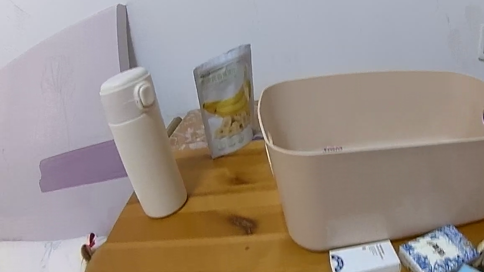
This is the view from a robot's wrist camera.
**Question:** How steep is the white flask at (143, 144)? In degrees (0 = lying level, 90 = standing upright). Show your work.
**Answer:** Ends: lower (171, 215); upper (122, 71)
Axis, upper to lower (right, down, forward): x=0.16, y=0.87, z=0.46
Up: x=-0.19, y=-0.89, z=-0.42
Result: 87 degrees

